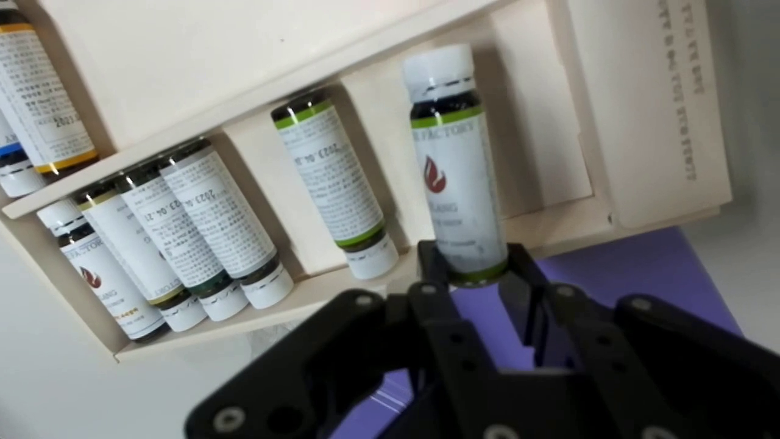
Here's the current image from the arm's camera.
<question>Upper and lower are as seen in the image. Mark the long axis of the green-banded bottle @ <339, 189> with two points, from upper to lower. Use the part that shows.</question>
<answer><297, 98> and <379, 276></answer>
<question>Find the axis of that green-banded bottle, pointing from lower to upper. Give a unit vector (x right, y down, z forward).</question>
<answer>[-0.37, -0.87, -0.34]</answer>
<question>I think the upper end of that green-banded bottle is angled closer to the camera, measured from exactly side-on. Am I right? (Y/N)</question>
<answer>Y</answer>
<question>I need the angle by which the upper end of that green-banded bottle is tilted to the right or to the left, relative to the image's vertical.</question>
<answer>left by 25°</answer>
